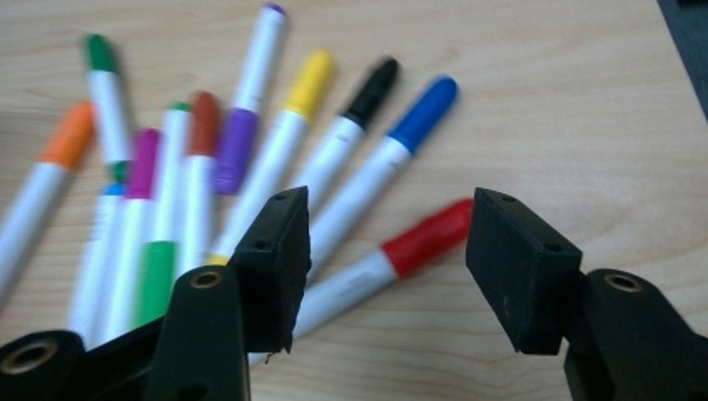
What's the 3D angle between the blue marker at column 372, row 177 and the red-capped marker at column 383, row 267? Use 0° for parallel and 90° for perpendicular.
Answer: 21 degrees
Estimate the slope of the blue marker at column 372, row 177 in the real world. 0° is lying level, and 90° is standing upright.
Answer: 2 degrees
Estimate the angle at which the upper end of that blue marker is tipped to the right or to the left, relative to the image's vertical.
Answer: to the right by 40 degrees
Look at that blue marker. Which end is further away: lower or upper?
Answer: the upper end
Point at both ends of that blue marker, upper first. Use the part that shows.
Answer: column 453, row 80 and column 295, row 270
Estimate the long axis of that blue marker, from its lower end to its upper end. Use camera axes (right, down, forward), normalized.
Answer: [0.63, -0.75, 0.19]
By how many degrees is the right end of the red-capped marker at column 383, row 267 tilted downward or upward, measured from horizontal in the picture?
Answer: upward by 31 degrees
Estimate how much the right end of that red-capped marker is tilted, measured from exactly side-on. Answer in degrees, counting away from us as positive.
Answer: 4
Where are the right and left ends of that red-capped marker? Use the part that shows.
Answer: column 479, row 209 and column 287, row 325
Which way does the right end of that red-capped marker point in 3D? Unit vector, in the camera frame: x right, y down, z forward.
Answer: [0.86, -0.50, 0.08]
